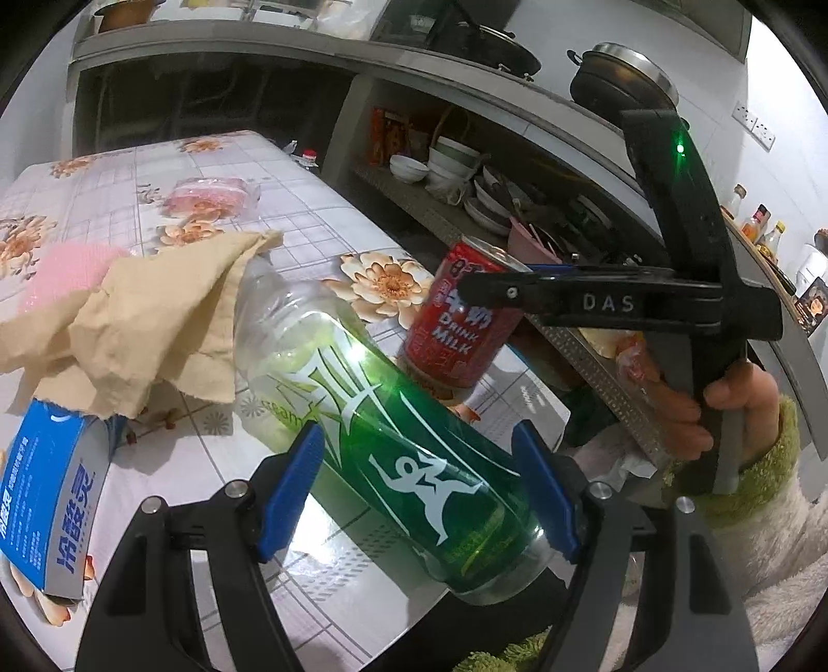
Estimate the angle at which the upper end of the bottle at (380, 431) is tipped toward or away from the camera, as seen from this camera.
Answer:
Away by 15 deg
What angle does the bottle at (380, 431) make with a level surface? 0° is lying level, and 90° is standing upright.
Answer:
1 deg
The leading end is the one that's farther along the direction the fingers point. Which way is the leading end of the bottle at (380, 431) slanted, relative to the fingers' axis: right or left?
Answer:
Left
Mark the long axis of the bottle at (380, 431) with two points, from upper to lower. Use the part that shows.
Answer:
(239, 269) and (539, 574)
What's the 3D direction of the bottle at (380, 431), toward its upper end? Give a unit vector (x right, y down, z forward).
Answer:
x=-0.71, y=-0.64, z=0.29
